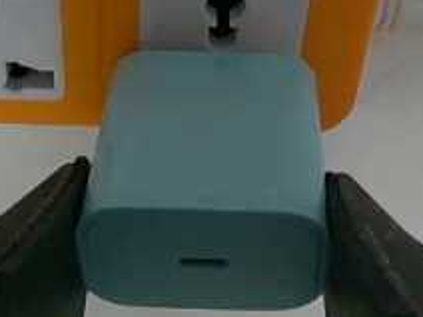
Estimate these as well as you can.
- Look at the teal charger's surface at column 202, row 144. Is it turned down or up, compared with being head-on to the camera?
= Up
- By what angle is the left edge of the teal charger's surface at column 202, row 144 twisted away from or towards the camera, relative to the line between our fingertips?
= 2 degrees towards
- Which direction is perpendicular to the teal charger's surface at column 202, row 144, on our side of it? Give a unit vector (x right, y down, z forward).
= x=0.01, y=-0.73, z=-0.68
